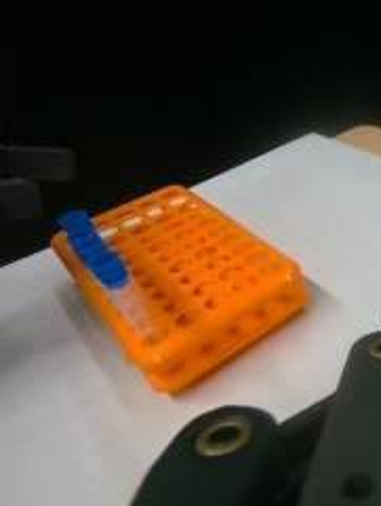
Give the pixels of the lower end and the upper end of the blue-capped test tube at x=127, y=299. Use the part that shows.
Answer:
x=153, y=343 and x=100, y=253
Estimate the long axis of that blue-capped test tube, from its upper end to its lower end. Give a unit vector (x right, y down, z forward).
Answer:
(0.22, 0.67, 0.71)
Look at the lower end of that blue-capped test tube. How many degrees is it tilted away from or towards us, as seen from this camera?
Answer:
away by 48°
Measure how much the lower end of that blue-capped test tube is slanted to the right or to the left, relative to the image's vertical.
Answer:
right by 31°
